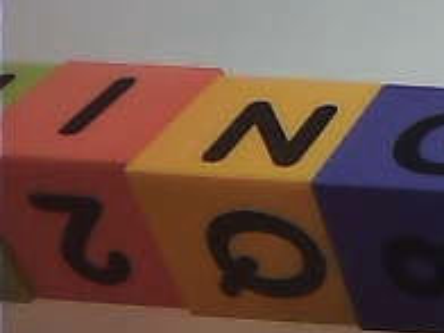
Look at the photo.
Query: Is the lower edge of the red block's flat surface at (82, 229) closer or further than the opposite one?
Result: Further.
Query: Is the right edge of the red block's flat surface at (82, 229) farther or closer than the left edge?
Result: Closer.
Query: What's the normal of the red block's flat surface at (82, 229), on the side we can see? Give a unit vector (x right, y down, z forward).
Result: [-0.45, 0.57, -0.69]
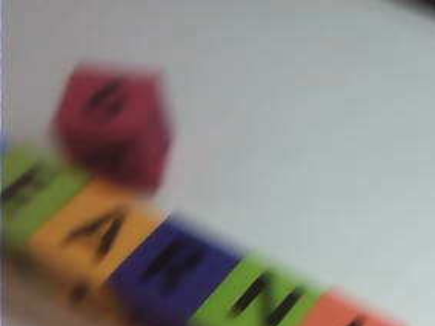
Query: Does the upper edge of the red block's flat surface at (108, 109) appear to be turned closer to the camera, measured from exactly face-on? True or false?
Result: False.
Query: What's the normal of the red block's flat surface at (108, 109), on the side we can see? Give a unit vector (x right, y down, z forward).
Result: [-0.12, -0.66, -0.74]
